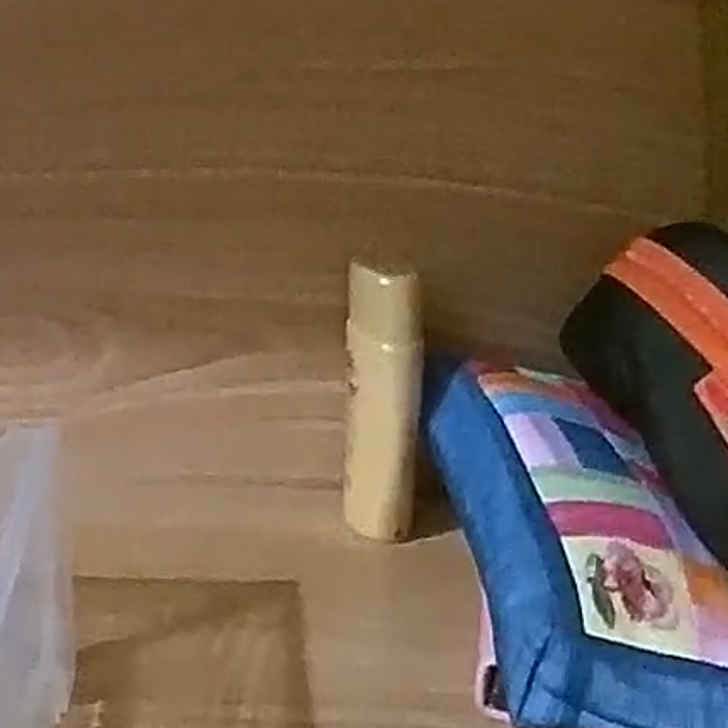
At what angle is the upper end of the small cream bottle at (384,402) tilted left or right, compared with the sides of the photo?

1 degree right

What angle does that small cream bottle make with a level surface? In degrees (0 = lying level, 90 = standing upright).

88 degrees

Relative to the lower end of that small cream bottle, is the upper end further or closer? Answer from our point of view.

Closer

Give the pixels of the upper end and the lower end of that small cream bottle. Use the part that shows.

(383,263) and (378,542)

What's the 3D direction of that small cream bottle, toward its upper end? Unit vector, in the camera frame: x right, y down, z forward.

x=0.05, y=-0.94, z=-0.33

